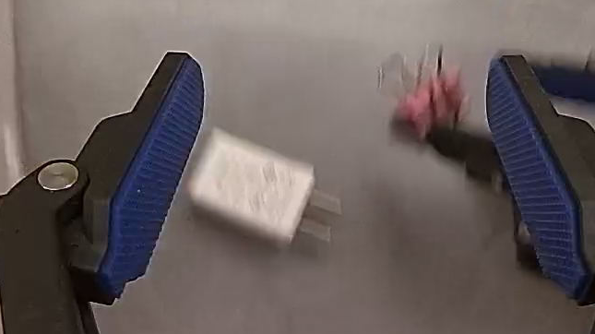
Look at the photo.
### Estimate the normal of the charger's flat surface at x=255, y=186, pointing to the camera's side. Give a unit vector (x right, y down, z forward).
x=0.05, y=-0.28, z=-0.96

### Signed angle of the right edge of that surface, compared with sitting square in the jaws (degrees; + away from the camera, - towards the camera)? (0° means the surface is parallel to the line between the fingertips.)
6

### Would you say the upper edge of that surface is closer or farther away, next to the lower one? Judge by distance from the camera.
Farther away.

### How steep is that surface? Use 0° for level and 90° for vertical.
5 deg.

